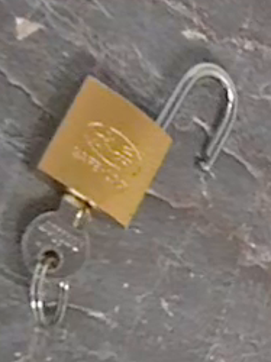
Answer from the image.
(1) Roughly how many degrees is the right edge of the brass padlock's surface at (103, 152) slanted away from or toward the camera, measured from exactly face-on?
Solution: Away by 19°
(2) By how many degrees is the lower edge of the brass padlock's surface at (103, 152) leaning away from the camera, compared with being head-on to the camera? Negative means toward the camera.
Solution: -4
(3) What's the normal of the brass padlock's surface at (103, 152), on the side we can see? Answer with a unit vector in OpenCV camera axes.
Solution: [0.35, -0.04, -0.94]
